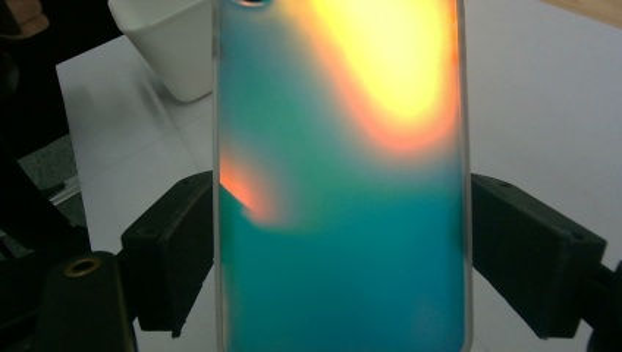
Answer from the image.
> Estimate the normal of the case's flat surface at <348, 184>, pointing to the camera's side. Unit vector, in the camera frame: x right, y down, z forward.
[0.05, -0.05, -1.00]
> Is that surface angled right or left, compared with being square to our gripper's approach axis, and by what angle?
3 degrees right
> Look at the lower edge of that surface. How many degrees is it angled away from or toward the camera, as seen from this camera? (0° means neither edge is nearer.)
1 degree toward
